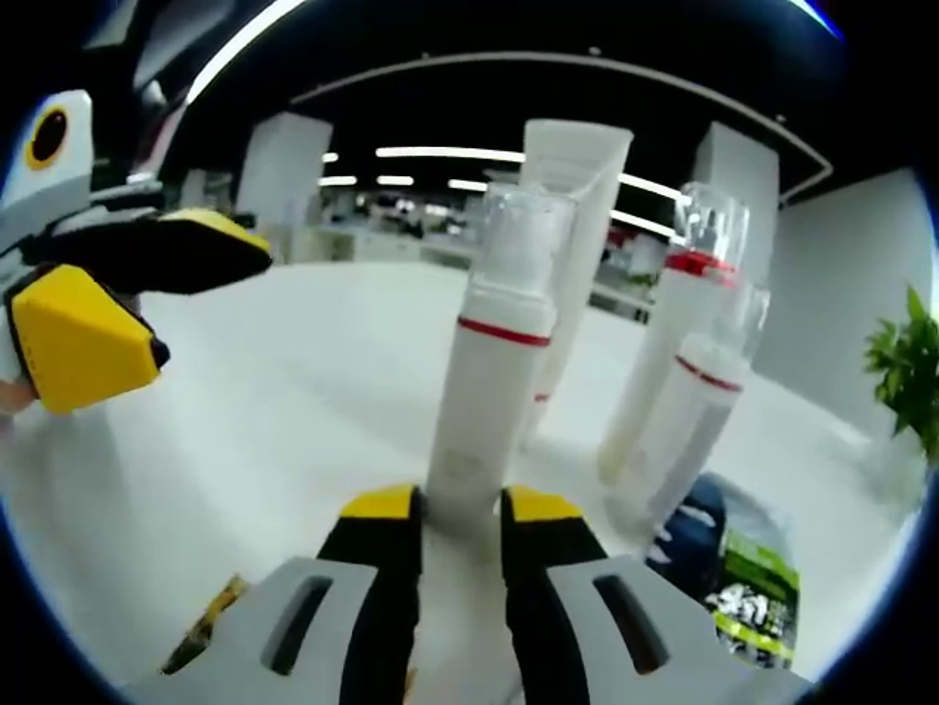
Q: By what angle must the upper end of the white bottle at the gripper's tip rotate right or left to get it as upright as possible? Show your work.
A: Ends: upper (531, 189); lower (454, 532)
Axis, lower to upper (right, down, forward): x=0.18, y=-0.93, z=-0.31
Up: x=0.20, y=-0.92, z=-0.34
Result: Turn it 1° right.
